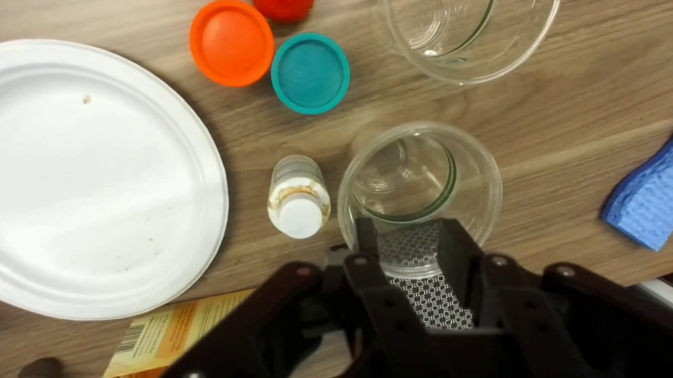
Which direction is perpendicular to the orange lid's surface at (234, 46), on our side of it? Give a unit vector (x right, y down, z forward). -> [0.09, 0.25, -0.96]
